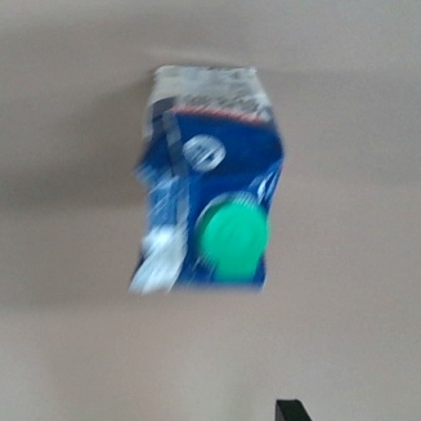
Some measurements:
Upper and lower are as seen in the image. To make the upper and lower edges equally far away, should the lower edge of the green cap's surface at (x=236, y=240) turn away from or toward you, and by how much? turn it toward me by 10 degrees
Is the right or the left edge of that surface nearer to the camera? the left edge
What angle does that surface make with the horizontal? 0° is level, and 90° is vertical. 22 degrees
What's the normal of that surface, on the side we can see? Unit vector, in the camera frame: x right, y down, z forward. (0.22, 0.11, -0.97)
